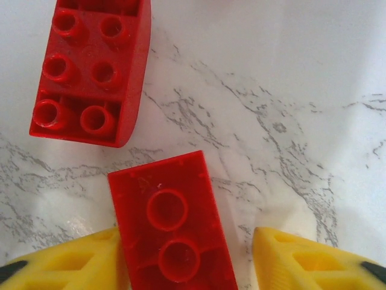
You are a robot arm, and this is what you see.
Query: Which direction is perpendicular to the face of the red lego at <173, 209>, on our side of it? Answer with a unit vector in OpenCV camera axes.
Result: x=-0.01, y=-0.08, z=-1.00
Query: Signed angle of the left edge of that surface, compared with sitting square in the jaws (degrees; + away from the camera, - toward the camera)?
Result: 0
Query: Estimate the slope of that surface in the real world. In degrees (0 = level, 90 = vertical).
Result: 2 degrees
